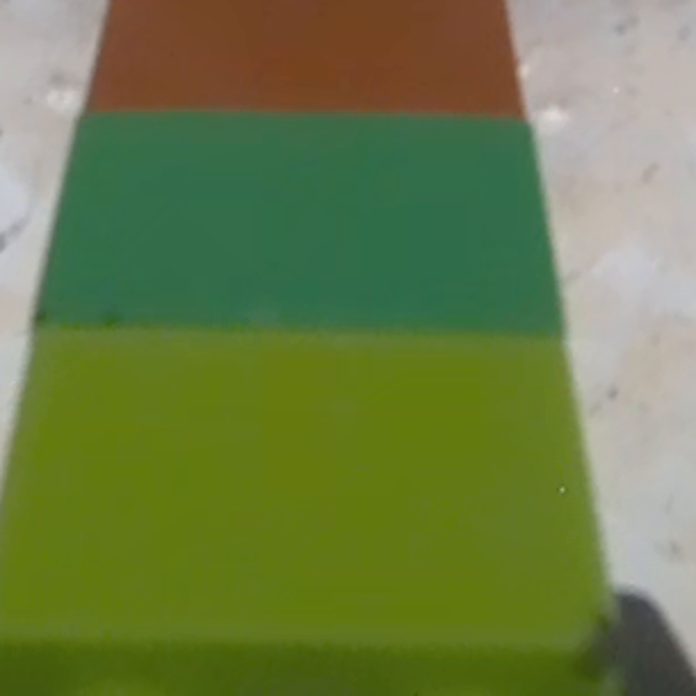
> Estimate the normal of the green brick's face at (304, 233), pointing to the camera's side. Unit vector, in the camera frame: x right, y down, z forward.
x=0.01, y=-0.70, z=-0.72
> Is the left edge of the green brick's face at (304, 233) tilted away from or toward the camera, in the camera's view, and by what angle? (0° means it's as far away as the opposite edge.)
Away by 1°
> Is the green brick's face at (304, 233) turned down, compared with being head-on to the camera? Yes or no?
No
